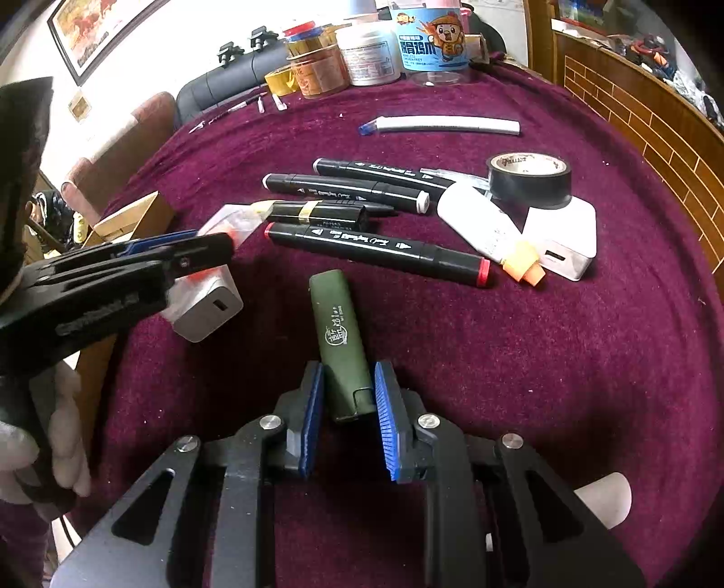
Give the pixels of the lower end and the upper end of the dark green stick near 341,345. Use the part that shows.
356,419 and 326,271
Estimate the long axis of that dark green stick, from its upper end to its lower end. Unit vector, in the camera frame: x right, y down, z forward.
(0.22, 0.80, -0.56)
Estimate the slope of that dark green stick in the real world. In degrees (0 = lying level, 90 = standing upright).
1 degree
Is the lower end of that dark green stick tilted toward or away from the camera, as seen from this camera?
Toward the camera
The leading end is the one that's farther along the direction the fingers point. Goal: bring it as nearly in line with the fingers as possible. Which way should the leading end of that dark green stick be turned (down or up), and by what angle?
Turn it down by 40 degrees
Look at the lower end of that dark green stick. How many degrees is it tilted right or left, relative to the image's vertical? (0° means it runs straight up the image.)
Right by 12 degrees
